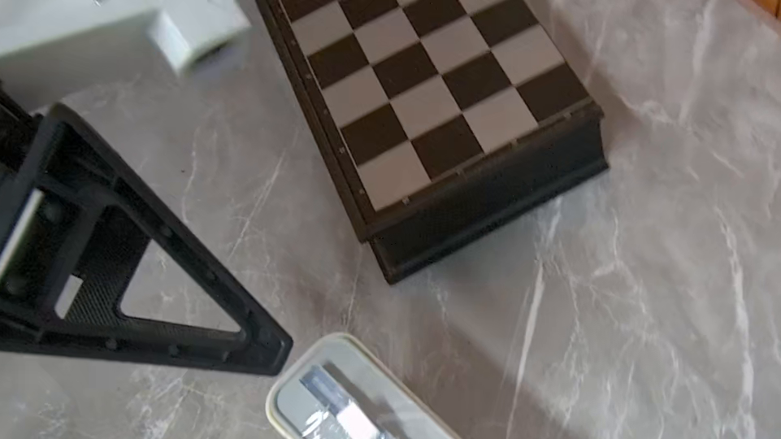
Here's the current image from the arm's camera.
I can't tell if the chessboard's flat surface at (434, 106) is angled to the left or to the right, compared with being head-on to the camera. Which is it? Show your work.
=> Normal (right, down, forward): [-0.38, -0.64, -0.66]
Result: left
